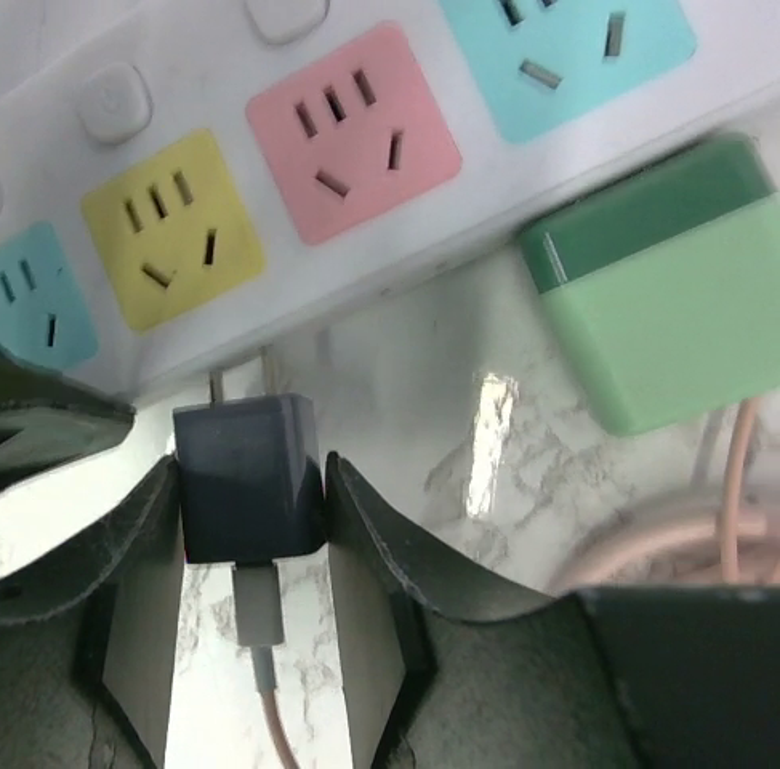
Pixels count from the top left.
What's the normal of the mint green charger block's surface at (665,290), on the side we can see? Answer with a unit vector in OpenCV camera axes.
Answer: x=-0.03, y=0.17, z=-0.99
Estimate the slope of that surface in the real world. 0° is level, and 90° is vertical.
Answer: 3 degrees
